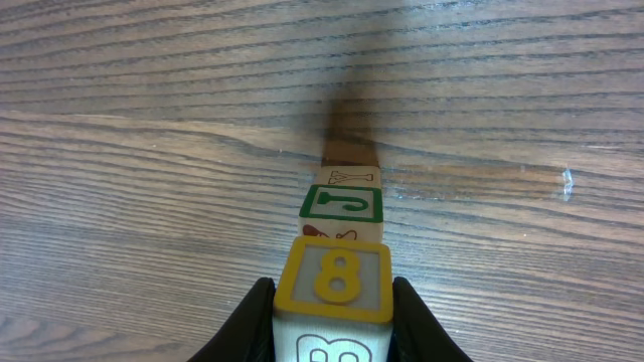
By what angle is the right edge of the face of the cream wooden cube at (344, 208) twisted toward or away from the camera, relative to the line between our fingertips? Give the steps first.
Normal (right, down, forward): [0.03, -0.89, -0.46]
Line between the fingertips: [1.00, 0.01, 0.00]
Result: 1 deg away from the camera
